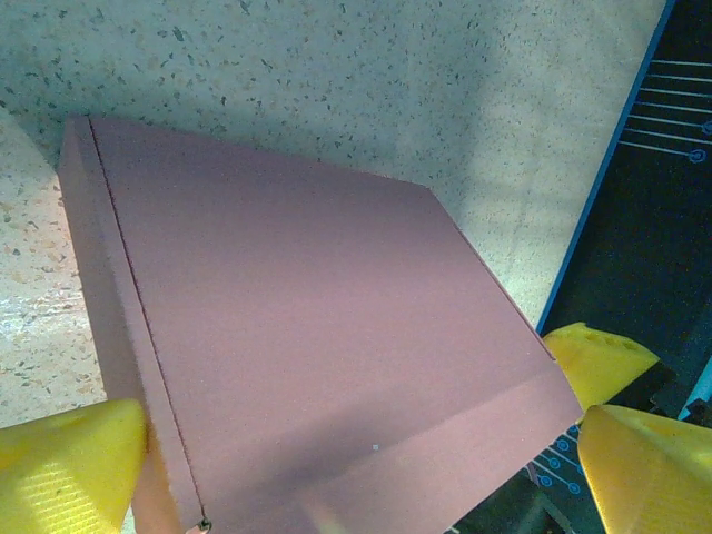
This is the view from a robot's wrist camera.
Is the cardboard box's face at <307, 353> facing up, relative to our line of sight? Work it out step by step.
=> Normal (right, down, forward): (0.53, -0.64, -0.55)
Result: Yes.
